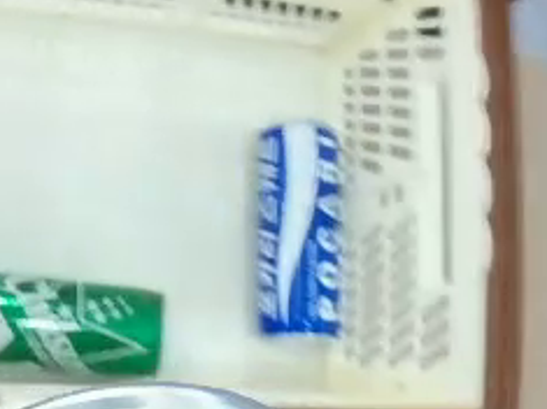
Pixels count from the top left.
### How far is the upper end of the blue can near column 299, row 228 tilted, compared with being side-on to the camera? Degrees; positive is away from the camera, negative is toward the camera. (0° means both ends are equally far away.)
10

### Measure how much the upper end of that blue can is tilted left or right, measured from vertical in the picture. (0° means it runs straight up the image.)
1° right.

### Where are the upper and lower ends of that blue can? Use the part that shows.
column 301, row 121 and column 296, row 334

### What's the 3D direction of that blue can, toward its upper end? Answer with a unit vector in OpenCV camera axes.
[0.03, -0.98, 0.19]

